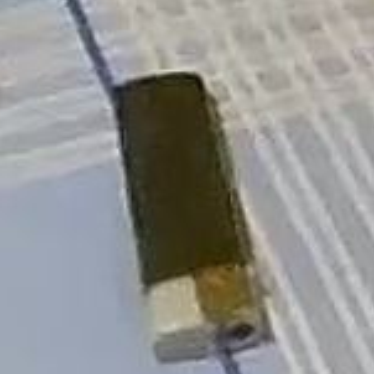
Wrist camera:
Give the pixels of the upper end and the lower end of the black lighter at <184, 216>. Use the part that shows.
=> <159, 72> and <207, 360>
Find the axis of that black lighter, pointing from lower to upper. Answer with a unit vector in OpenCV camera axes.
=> x=-0.11, y=-0.67, z=0.74
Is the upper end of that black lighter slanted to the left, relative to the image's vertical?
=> Yes
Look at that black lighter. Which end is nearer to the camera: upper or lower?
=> Lower
